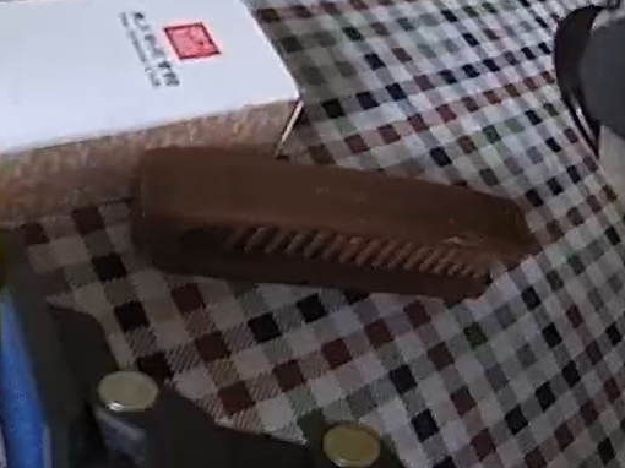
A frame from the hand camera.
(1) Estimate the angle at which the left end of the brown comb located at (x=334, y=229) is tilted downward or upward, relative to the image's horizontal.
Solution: 8 degrees upward.
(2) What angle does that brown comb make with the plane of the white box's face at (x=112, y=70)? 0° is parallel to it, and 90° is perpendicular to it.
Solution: 1 degree.
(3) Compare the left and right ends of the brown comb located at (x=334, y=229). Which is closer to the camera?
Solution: The left end.
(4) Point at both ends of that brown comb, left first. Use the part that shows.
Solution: (x=133, y=196) and (x=532, y=256)
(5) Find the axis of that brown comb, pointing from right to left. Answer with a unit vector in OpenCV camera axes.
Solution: (-0.90, -0.15, -0.41)
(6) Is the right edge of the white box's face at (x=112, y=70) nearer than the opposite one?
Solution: No.
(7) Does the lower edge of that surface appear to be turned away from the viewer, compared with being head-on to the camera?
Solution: No.
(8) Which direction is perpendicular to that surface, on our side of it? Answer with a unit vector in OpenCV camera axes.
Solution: (0.41, -0.49, -0.77)
